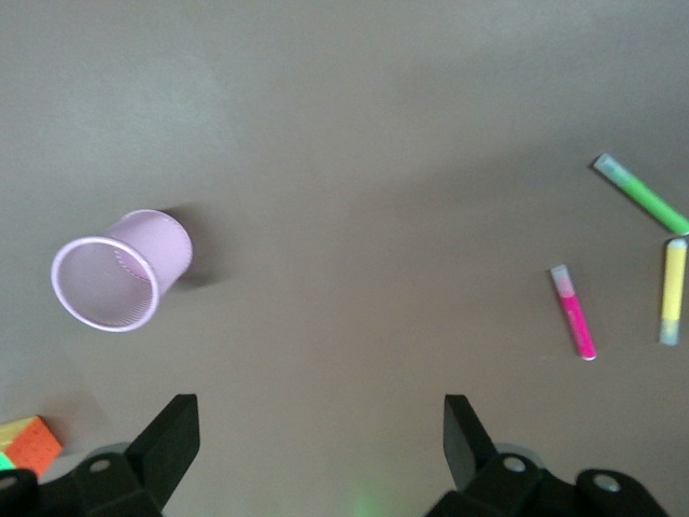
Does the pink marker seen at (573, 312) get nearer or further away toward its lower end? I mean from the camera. further away
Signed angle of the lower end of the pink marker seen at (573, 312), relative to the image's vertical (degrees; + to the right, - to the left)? 19
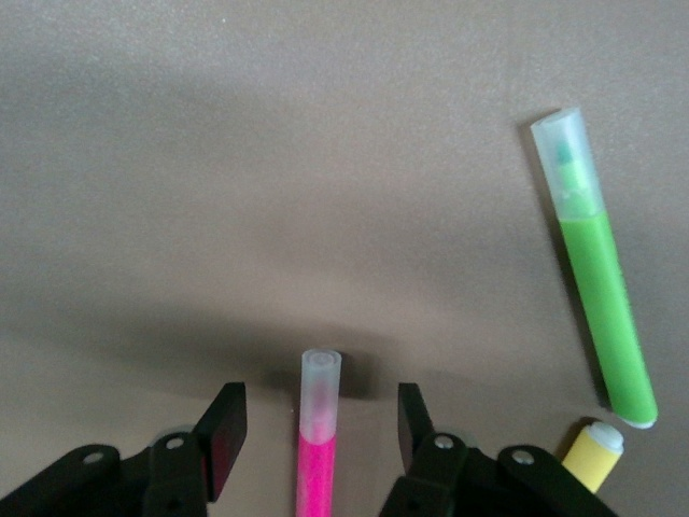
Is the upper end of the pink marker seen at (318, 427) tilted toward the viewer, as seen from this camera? yep
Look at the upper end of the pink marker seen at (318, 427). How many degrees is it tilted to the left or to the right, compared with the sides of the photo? 3 degrees right
